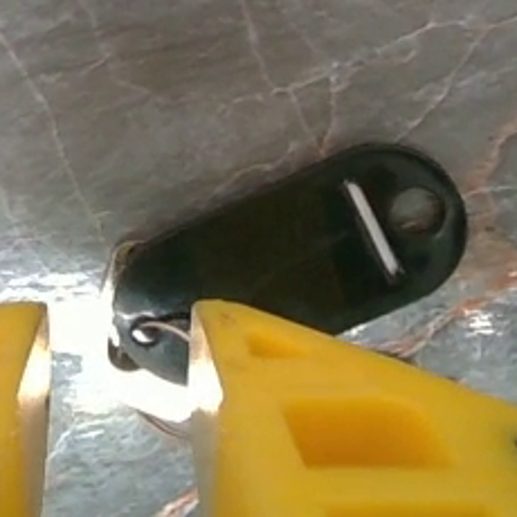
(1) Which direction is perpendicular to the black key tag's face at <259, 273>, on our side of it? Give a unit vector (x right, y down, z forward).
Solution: x=0.01, y=0.33, z=-0.94
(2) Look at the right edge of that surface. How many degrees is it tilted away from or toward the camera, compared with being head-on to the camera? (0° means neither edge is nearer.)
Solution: Away by 1°.
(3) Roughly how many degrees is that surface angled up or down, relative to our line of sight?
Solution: Down by 20°.
